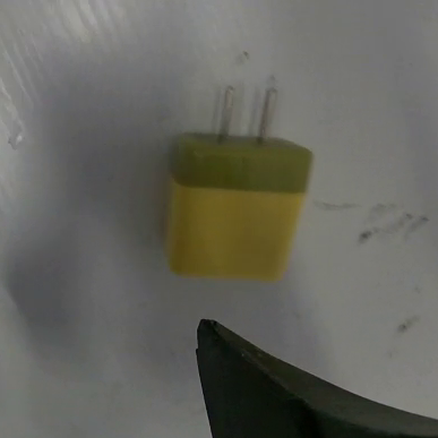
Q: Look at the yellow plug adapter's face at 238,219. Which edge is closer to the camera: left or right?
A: left
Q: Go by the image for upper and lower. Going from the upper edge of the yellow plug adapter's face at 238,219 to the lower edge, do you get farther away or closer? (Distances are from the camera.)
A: farther away
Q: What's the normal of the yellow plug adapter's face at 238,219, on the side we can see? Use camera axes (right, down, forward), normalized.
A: [0.16, 0.36, -0.92]
